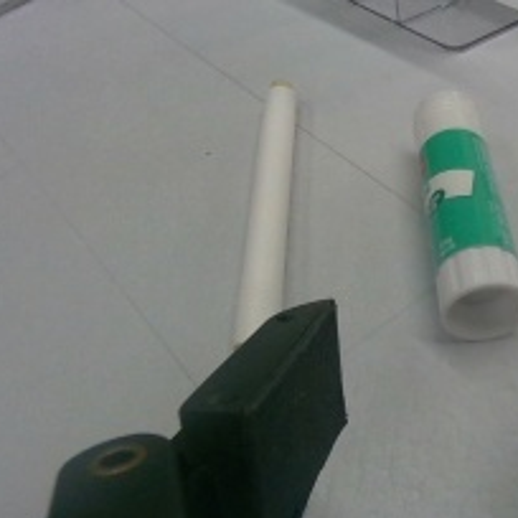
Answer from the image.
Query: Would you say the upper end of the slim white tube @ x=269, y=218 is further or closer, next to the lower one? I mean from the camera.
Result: Further
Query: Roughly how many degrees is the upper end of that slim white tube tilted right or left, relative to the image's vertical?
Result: 6° right
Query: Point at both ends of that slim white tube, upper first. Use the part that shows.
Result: x=284, y=82 and x=254, y=348
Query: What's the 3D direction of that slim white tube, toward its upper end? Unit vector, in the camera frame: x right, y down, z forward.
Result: (0.09, -0.73, 0.68)
